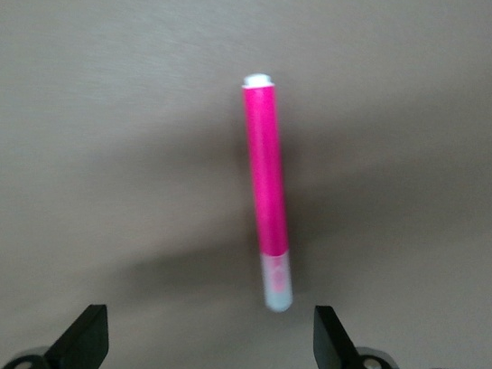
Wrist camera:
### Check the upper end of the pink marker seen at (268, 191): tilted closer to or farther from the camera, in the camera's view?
Closer.

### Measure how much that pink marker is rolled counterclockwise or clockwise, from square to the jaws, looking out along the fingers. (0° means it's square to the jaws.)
CCW by 6 deg.

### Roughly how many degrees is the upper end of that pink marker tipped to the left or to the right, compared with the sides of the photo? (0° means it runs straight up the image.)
Left by 6 deg.

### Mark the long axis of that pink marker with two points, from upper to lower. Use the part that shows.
(256, 74) and (280, 311)

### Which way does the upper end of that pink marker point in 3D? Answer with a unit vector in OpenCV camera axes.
(-0.11, -0.94, -0.32)

